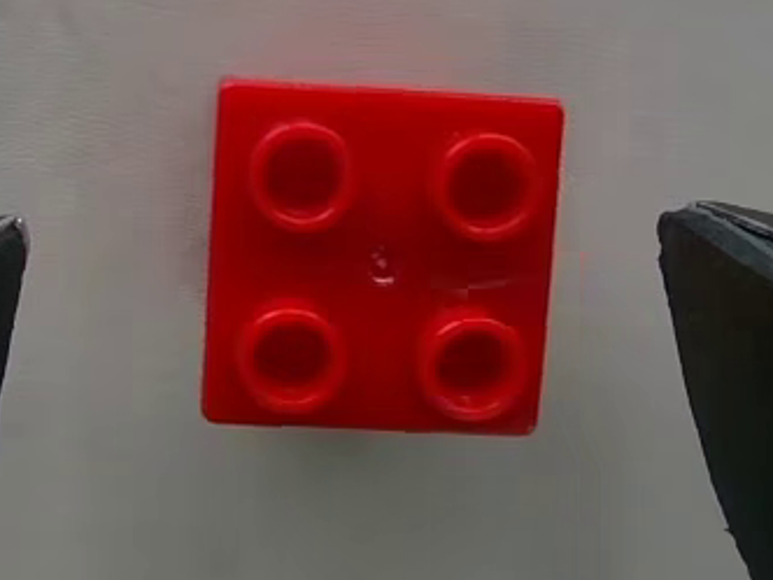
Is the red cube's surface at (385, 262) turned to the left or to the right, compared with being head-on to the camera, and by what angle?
right by 9 deg
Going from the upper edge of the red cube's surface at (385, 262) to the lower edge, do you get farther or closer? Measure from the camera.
farther
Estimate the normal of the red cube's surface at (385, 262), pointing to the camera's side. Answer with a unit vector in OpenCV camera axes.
[0.16, 0.21, -0.96]
